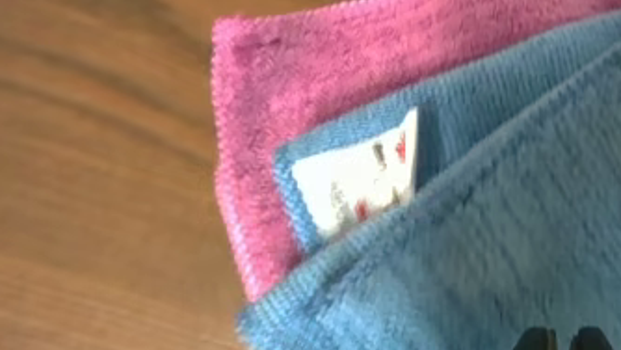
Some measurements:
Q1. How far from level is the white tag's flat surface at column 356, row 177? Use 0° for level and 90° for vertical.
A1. 13 degrees

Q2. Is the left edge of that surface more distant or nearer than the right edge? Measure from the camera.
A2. more distant

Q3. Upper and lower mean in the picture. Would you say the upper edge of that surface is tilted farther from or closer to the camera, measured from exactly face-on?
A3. farther from the camera

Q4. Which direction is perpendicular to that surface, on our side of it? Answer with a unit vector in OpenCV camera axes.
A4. [-0.31, -0.29, -0.91]

